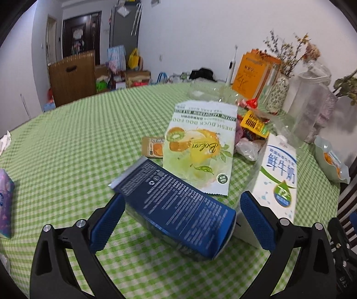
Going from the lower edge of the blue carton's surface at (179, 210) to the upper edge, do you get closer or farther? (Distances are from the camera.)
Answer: Farther
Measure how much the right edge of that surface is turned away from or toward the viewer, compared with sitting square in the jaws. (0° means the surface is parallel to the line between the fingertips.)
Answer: Away by 7 degrees
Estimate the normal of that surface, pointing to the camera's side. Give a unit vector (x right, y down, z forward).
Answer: (0.11, -0.71, -0.70)
